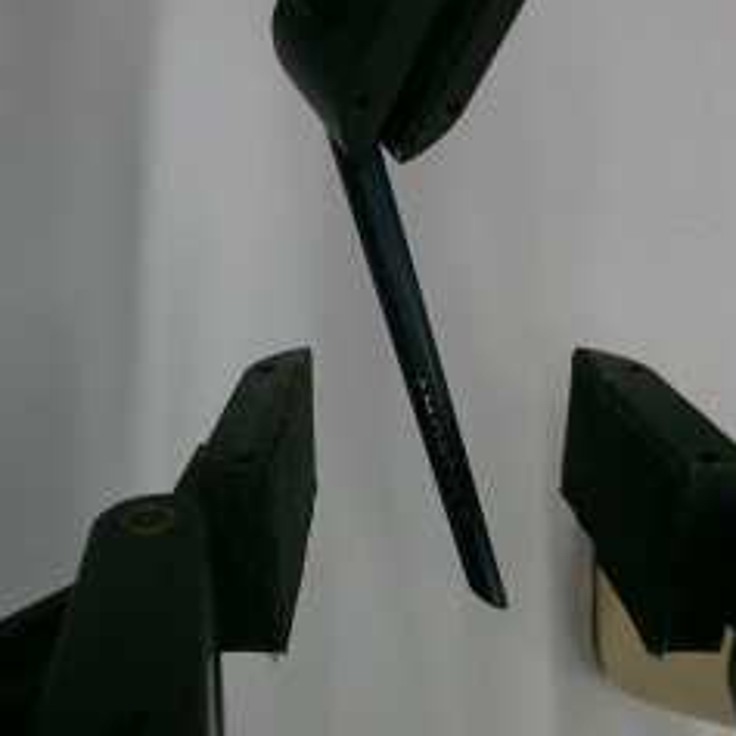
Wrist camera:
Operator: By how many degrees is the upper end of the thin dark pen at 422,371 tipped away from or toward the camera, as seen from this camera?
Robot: 0 deg.
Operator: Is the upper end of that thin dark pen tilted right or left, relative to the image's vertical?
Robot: Left.
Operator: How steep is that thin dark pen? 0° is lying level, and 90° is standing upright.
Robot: 2 deg.
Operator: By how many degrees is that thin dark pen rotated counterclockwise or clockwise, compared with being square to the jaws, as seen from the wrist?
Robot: Counterclockwise by 18 deg.
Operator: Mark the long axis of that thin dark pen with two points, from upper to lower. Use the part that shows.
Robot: 353,138 and 493,610
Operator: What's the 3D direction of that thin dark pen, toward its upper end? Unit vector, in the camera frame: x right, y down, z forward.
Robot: x=-0.28, y=-0.96, z=0.03
